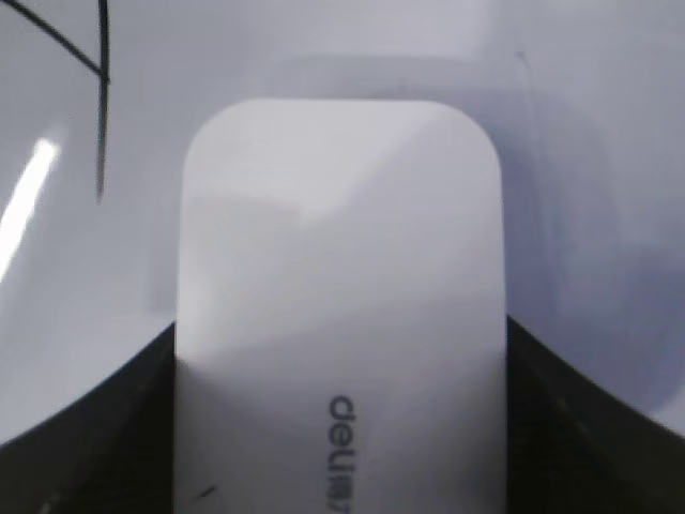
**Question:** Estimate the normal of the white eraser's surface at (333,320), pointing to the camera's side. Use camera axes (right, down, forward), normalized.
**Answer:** x=0.04, y=-0.02, z=-1.00

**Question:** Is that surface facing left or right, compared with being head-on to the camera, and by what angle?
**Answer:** 1 degree right.

